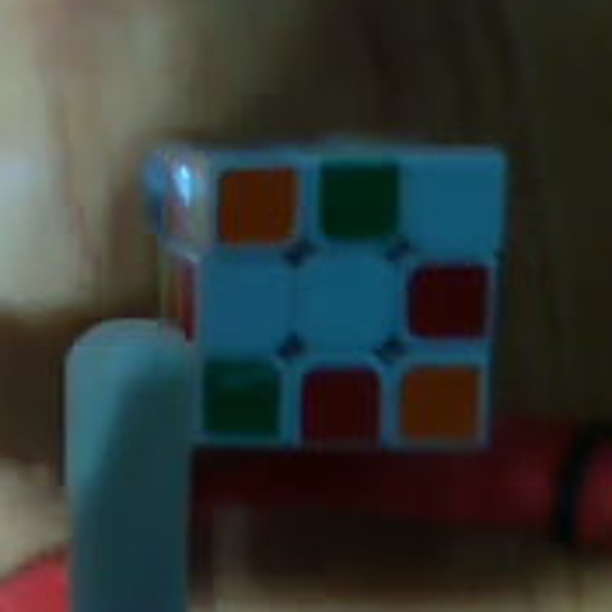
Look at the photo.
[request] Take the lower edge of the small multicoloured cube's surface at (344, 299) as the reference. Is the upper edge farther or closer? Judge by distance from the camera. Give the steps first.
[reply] Normal (right, down, forward): [0.24, 0.16, -0.96]
Result: closer
